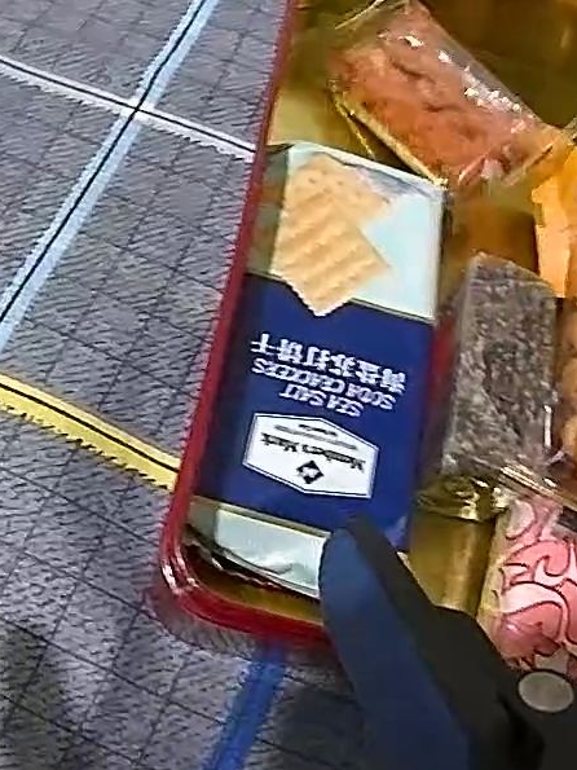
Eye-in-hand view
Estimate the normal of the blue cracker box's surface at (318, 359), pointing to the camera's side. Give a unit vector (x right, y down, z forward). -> [0.23, -0.40, -0.89]
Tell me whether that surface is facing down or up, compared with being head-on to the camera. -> Up.
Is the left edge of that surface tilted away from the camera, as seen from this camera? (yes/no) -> No.
